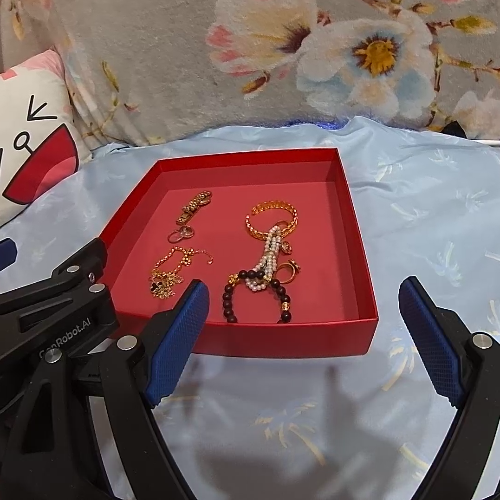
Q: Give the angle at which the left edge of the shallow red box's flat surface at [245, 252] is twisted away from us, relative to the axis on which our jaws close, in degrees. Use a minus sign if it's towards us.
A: 2
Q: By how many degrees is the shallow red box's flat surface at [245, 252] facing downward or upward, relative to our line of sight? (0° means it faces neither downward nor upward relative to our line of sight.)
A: Up by 45 degrees
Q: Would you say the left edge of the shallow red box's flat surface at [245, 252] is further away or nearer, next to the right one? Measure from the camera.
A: Further away
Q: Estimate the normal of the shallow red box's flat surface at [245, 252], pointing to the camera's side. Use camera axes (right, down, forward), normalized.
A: [-0.16, -0.71, -0.69]
